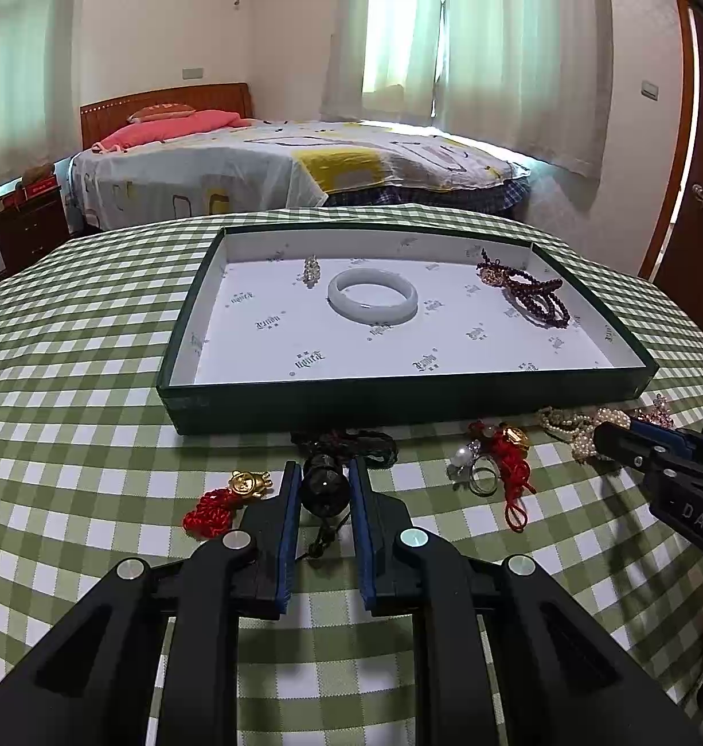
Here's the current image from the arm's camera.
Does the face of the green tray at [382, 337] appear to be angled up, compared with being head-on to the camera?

Yes

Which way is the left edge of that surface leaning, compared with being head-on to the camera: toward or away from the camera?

Toward the camera

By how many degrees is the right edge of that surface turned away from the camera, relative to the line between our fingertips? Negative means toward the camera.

1

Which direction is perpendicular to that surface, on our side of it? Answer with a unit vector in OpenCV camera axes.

(0.09, -0.73, -0.68)

